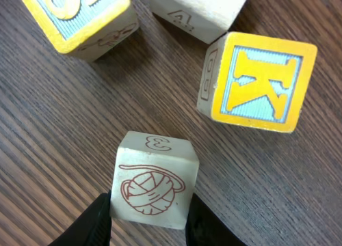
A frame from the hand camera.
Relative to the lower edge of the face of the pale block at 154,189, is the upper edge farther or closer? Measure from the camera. Closer
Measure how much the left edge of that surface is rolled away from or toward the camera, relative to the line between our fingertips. 2 degrees away
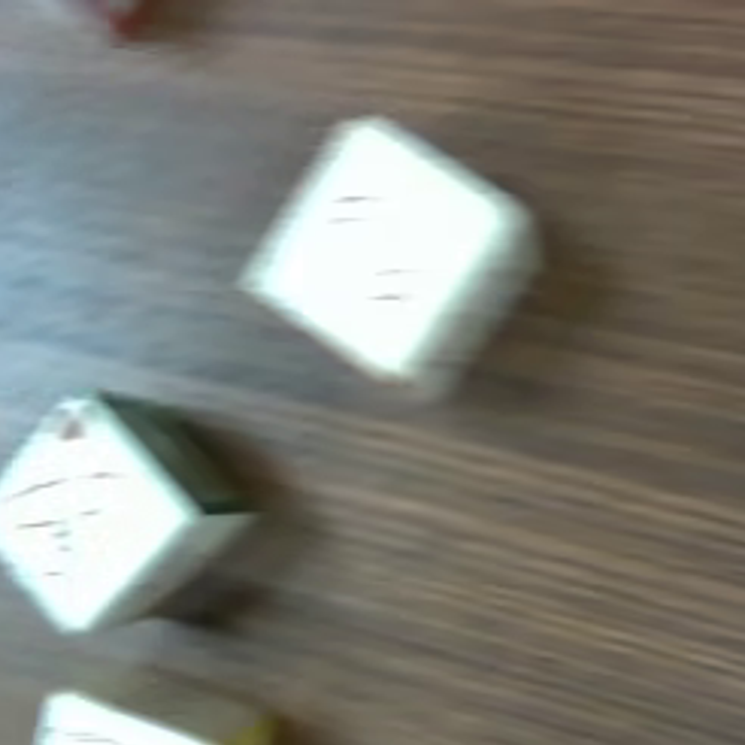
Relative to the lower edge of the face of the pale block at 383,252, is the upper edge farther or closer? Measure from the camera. Farther
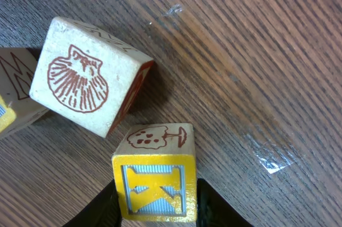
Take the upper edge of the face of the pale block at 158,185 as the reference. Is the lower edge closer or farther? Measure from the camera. Farther
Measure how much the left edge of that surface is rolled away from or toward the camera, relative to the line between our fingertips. 6 degrees away
